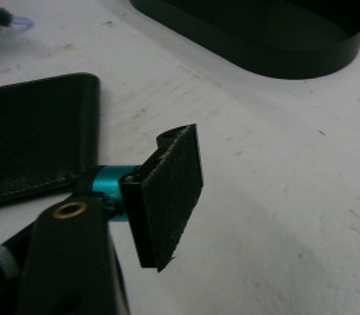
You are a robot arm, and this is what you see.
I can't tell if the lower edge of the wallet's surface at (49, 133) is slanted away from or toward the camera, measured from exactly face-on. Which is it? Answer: toward
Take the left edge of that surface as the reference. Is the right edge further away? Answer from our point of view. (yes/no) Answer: no
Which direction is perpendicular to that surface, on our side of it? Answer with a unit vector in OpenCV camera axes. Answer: (-0.19, -0.60, -0.77)
